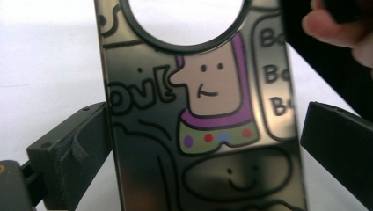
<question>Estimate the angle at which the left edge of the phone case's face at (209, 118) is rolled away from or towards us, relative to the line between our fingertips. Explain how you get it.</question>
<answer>Normal (right, down, forward): x=-0.02, y=0.01, z=-1.00
Line between the fingertips: x=1.00, y=0.01, z=0.00
Result: Away by 1 degree.</answer>
